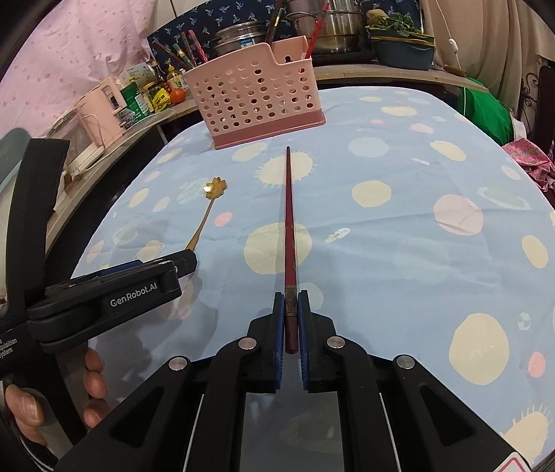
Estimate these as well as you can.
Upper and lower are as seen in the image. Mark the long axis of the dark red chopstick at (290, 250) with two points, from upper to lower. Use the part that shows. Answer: (288, 146) and (292, 353)
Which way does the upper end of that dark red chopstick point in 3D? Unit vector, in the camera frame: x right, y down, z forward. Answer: (0.03, -0.69, 0.72)
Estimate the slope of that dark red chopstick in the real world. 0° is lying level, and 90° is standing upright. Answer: 5°.
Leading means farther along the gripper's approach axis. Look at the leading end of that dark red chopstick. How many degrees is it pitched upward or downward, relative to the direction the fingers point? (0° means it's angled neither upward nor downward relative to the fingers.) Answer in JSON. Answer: {"direction": "up", "degrees": 31}
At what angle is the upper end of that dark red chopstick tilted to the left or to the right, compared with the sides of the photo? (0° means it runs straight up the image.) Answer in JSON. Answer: {"direction": "left", "degrees": 1}
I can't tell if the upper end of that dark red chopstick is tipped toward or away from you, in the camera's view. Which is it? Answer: Away.
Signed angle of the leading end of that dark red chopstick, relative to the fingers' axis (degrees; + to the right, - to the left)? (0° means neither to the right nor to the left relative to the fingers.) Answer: -1
